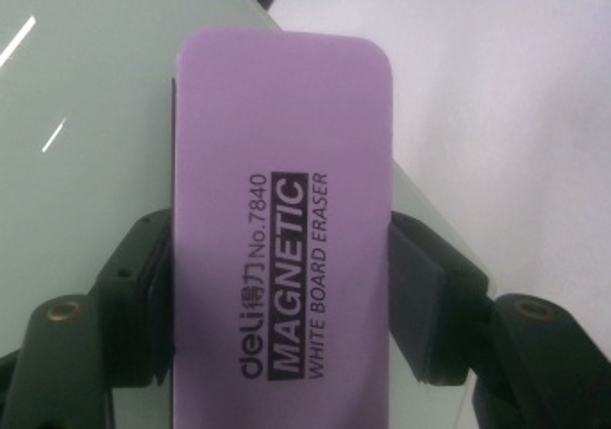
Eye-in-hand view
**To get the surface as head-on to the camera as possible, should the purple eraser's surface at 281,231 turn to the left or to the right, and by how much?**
turn it 11° left

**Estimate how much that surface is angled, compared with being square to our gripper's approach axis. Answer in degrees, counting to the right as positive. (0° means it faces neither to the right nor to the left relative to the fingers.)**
5

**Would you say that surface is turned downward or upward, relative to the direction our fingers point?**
up

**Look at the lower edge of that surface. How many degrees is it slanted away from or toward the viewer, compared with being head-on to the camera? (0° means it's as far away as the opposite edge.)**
1° toward

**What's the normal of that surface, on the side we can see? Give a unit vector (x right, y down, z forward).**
[0.25, -0.05, -0.97]

